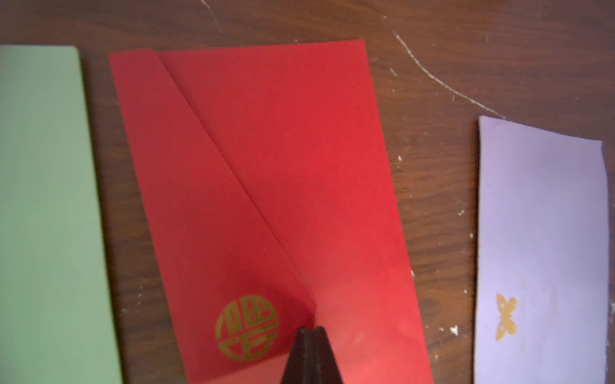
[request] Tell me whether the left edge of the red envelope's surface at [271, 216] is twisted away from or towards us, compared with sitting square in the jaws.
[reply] Towards.
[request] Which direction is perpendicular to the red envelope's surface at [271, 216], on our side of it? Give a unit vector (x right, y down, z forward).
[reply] x=0.24, y=-0.12, z=-0.96
